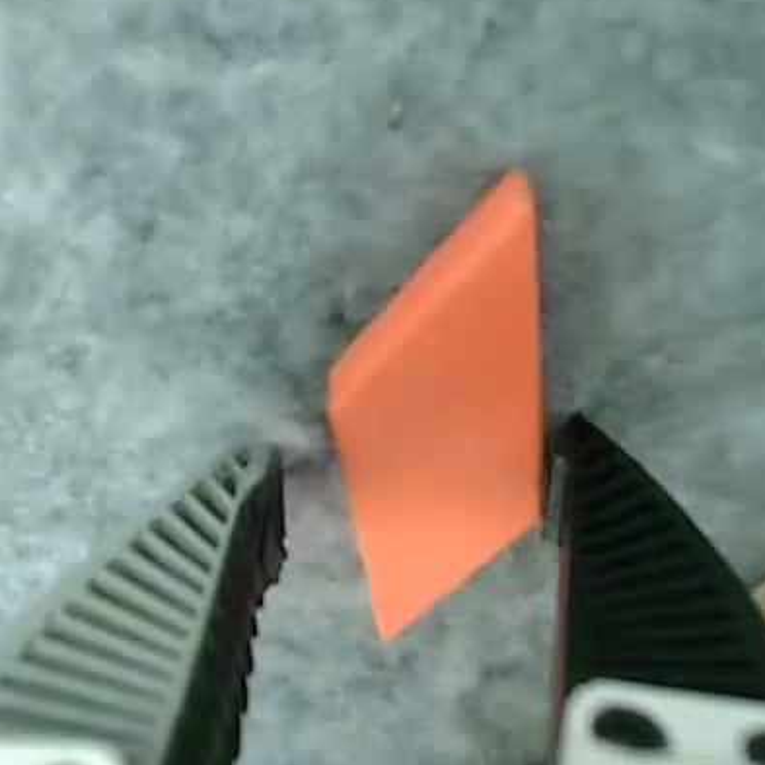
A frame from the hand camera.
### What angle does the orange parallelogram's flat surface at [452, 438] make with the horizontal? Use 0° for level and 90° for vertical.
2 degrees

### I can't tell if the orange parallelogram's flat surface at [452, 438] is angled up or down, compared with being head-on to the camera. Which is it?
down

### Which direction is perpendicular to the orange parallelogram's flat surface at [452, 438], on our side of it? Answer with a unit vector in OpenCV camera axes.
(-0.03, 0.62, -0.79)

